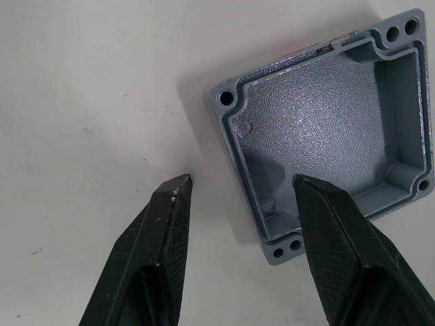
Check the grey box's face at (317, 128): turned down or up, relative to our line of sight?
Down
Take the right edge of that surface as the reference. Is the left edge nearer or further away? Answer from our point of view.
Nearer
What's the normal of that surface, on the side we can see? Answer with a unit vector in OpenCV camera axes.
[0.18, 0.28, -0.94]
